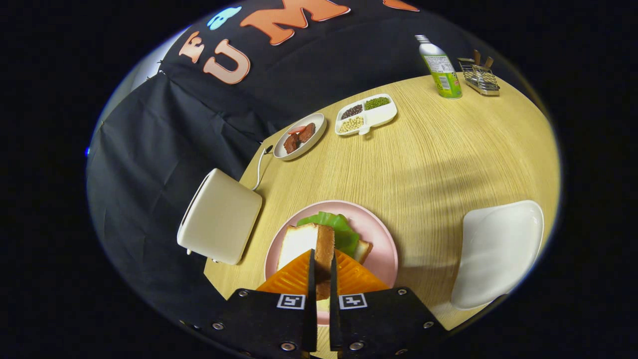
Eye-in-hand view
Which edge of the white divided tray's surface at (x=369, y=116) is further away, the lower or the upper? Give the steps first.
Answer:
Normal (right, down, forward): x=-0.61, y=-0.52, z=-0.60
Result: Upper
